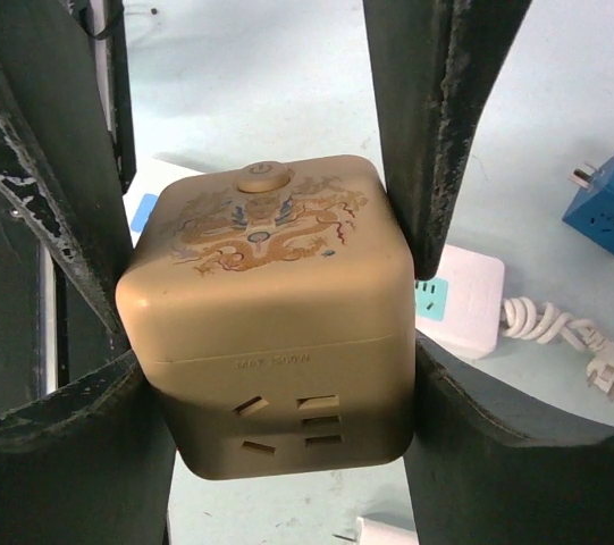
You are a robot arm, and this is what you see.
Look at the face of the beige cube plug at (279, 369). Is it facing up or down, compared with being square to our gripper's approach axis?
up
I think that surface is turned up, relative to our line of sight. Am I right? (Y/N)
N
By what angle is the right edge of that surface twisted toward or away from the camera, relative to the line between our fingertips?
away from the camera by 2 degrees
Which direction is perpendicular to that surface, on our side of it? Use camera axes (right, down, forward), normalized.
(0.06, 0.53, -0.85)
